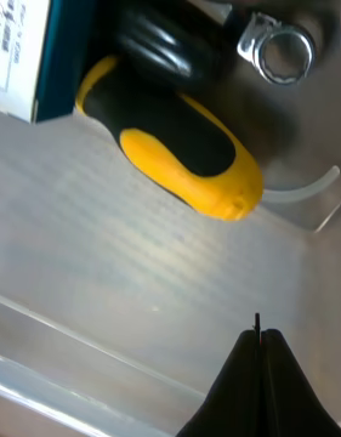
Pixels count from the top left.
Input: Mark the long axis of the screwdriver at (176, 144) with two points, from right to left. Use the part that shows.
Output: (254, 207) and (88, 71)
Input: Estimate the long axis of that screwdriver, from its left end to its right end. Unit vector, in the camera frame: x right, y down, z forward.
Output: x=0.78, y=0.63, z=-0.01
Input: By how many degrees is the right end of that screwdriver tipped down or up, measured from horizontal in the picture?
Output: Down by 39°.
